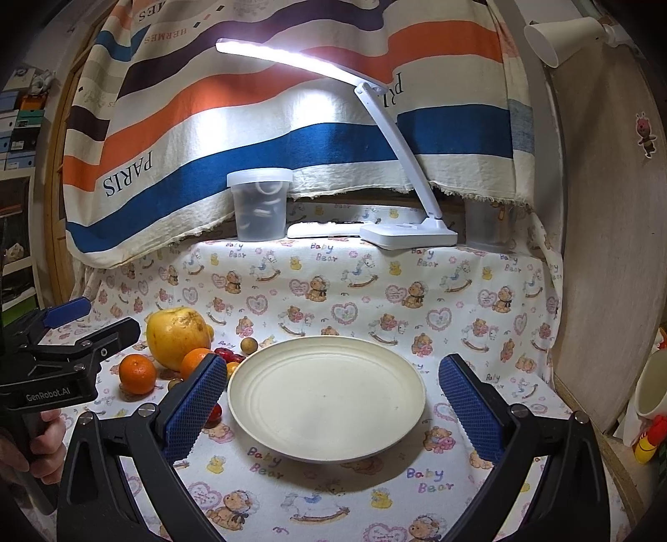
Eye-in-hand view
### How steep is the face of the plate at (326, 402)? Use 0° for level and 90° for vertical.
1 degree

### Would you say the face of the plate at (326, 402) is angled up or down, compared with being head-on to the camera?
up

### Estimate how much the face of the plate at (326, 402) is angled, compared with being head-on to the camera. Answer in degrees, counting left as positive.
0

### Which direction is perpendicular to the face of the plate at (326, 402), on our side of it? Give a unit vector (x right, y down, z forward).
x=0.02, y=-0.96, z=-0.27

